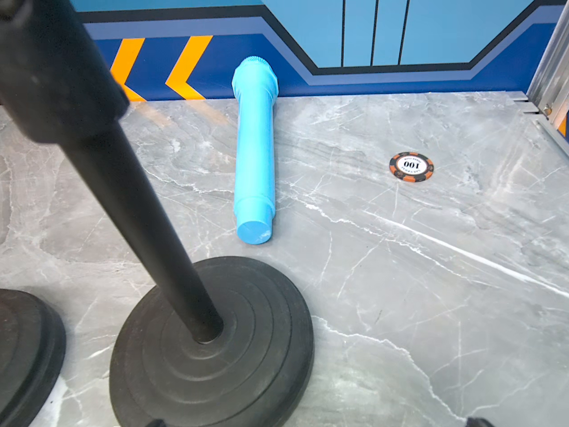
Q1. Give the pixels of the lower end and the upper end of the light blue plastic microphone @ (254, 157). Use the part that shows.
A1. (255, 244) and (253, 55)

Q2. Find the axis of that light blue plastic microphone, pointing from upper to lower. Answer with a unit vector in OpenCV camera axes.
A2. (0.06, 0.71, -0.70)

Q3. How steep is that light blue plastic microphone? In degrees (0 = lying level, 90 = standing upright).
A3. 4°

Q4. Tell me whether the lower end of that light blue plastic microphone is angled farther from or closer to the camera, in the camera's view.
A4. Closer to the camera

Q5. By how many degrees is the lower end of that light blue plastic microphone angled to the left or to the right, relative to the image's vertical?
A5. To the right by 1°

